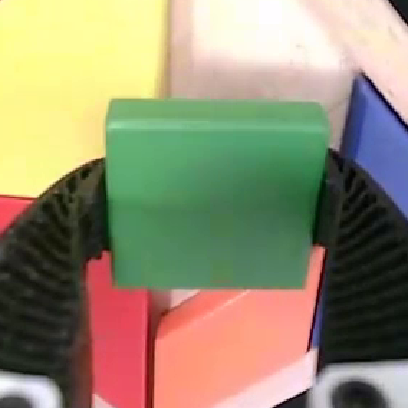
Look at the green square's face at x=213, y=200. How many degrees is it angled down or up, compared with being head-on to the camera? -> 36 degrees down.
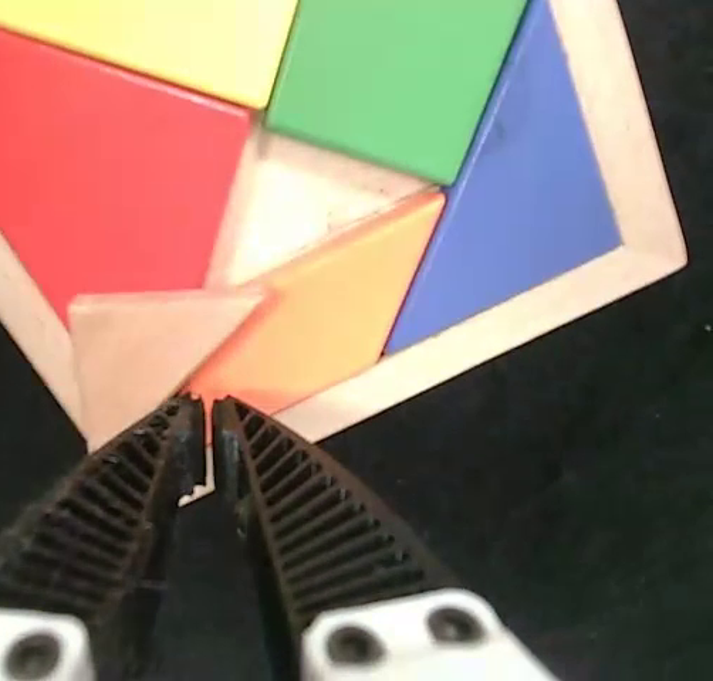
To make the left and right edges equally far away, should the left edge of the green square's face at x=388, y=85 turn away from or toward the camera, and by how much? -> Turn it 14 degrees away from the camera.
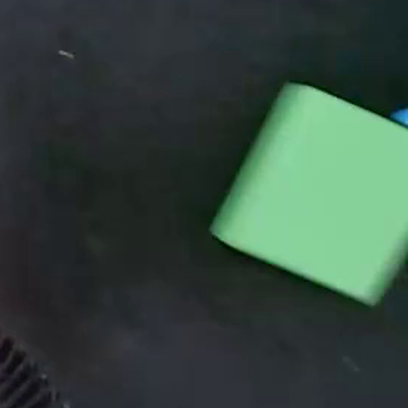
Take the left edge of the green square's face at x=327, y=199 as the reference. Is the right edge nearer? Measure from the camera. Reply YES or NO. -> NO
